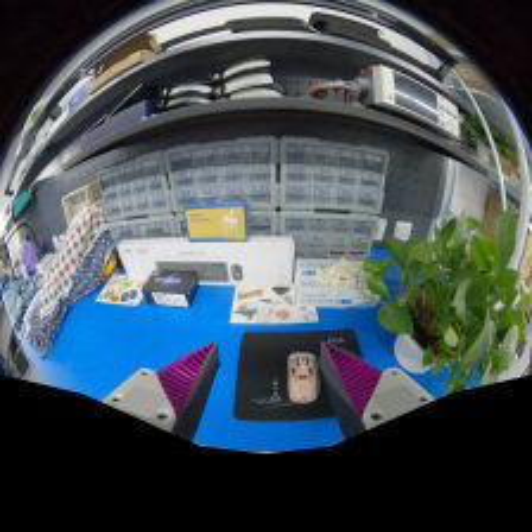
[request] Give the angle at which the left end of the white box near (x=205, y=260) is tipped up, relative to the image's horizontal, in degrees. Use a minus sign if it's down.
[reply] 4
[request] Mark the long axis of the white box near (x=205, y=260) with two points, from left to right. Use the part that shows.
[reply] (x=119, y=254) and (x=293, y=266)
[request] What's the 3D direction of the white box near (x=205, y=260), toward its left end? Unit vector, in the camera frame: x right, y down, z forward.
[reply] x=-1.00, y=-0.07, z=0.02
